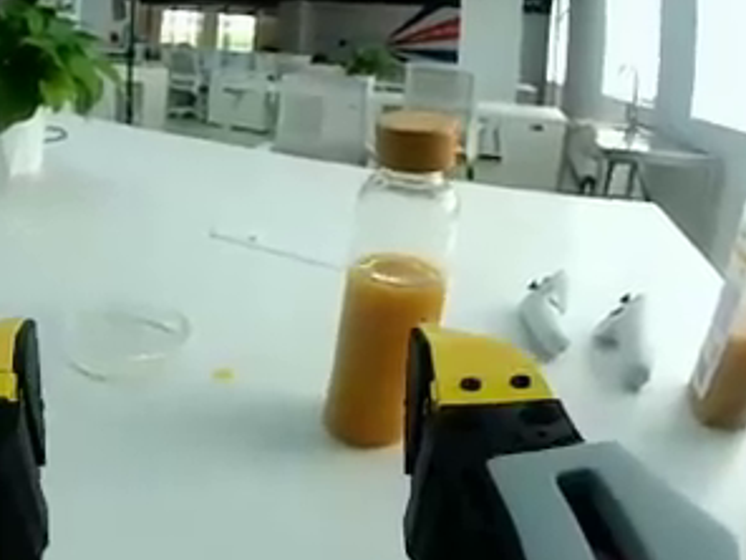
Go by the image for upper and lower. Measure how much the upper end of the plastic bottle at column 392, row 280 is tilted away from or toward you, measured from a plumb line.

away from me by 5 deg

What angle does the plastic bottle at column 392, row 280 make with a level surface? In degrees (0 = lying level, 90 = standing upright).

84 deg

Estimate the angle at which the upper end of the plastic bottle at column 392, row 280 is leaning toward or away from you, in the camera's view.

toward me by 21 deg

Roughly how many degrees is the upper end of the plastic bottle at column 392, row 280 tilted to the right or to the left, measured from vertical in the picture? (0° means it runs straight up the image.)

to the right by 13 deg

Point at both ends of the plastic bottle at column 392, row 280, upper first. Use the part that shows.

column 424, row 112 and column 347, row 443

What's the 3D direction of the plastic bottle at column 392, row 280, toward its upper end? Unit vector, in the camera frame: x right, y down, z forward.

[0.19, -0.93, -0.33]

